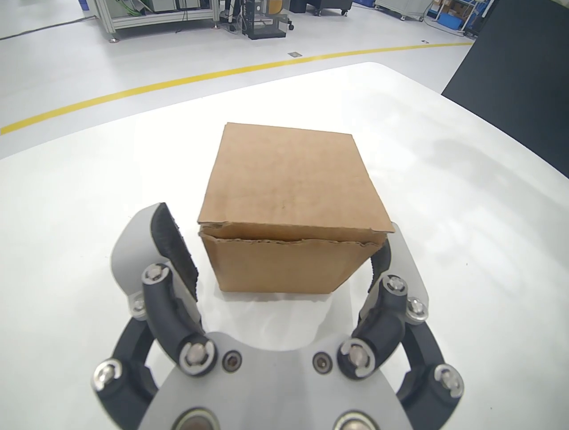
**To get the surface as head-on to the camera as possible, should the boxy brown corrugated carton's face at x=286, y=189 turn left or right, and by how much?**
turn it 8° left

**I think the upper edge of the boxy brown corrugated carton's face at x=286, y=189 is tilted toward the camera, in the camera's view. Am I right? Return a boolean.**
false

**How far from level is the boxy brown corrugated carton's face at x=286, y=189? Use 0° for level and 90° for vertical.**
4°

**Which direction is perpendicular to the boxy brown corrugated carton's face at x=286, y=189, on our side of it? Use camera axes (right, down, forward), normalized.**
(0.09, -0.63, -0.77)

